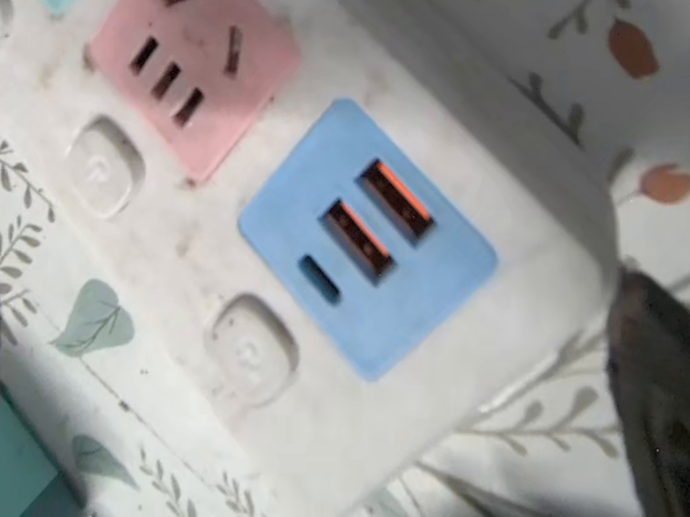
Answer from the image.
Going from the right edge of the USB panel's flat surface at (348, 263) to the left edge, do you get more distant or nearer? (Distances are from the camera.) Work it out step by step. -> Normal (right, down, forward): (-0.35, 0.48, -0.80)
Result: More distant.
